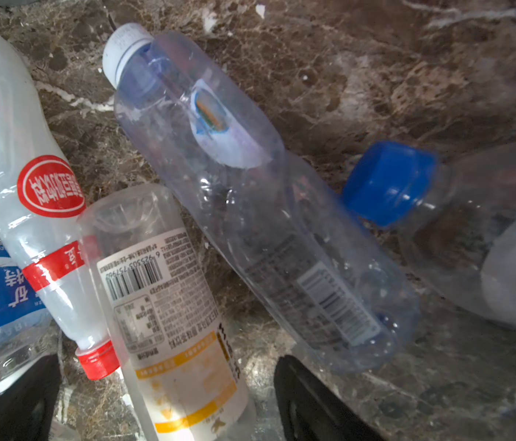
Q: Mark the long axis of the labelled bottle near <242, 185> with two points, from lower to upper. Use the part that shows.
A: <387, 361> and <114, 31>
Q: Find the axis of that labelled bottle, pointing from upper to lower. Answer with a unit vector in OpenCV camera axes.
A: x=0.63, y=0.77, z=-0.03
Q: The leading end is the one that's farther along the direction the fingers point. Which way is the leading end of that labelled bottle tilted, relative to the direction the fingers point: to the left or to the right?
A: left
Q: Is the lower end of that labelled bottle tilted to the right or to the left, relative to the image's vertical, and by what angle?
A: right by 40°
